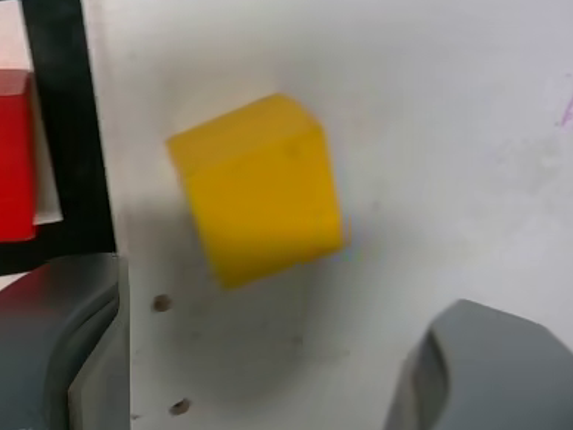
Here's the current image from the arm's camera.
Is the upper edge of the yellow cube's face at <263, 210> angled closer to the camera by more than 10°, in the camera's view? yes
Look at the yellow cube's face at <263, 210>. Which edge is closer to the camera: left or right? left
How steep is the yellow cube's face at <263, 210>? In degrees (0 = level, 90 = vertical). 4°
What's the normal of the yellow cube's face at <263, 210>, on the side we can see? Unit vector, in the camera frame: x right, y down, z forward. x=0.30, y=0.33, z=-0.90
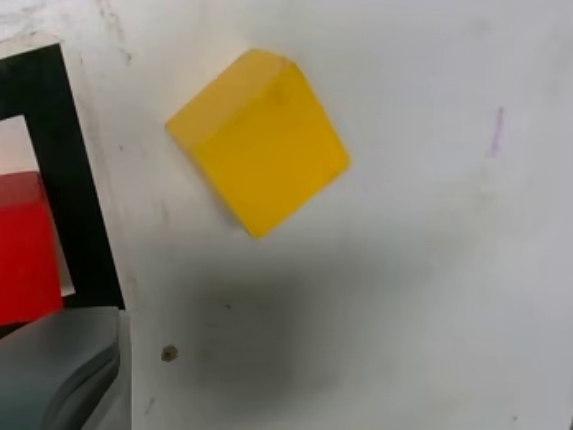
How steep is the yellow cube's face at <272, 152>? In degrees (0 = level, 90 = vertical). 1°
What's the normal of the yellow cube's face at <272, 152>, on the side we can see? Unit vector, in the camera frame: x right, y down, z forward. x=0.38, y=0.29, z=-0.88
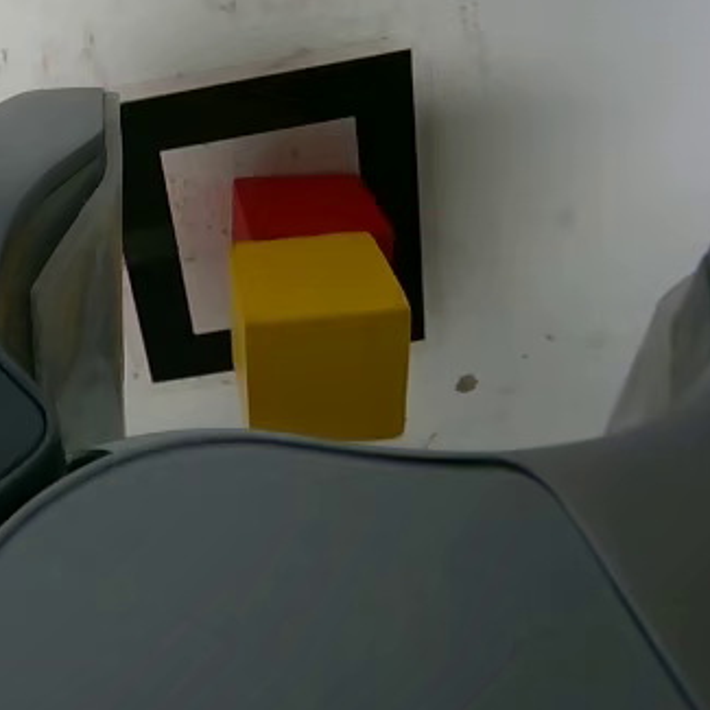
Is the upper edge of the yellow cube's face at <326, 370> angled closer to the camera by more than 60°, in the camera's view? no
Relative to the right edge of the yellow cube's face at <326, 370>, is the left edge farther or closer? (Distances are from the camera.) closer
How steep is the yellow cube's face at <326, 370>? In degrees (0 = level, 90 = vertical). 1°
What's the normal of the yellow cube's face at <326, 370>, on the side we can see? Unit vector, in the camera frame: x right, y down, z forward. x=0.23, y=0.56, z=-0.80
